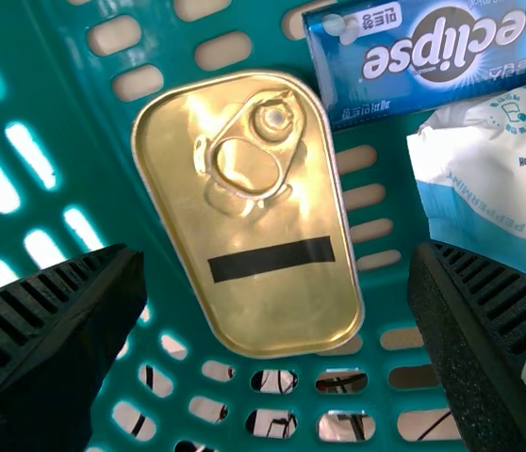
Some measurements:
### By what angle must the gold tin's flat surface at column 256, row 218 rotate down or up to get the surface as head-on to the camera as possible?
Turn it 27 degrees up

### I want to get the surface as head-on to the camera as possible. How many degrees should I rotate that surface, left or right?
Turn it 9 degrees right

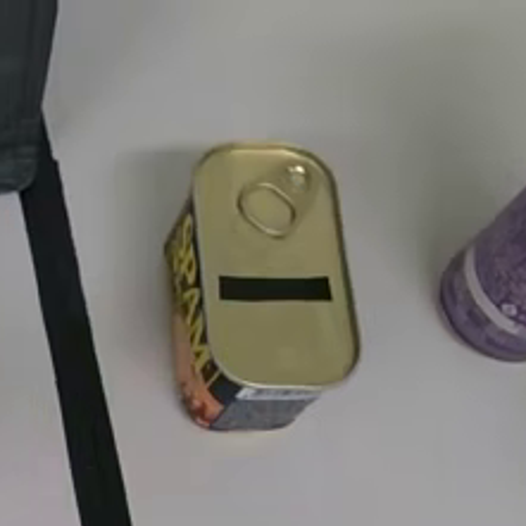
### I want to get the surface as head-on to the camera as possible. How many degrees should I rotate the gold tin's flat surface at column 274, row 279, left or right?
Turn it 21 degrees left

